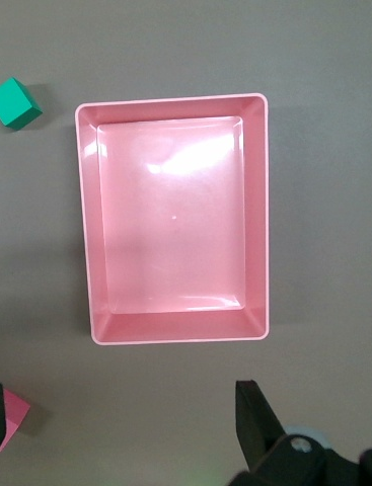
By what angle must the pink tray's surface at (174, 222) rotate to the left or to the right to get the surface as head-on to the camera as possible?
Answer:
turn it to the left by 1°
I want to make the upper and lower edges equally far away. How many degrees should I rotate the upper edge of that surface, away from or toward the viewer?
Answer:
turn it away from the viewer by 6°
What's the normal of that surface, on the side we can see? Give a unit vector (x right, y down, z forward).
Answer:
x=0.05, y=0.16, z=-0.99
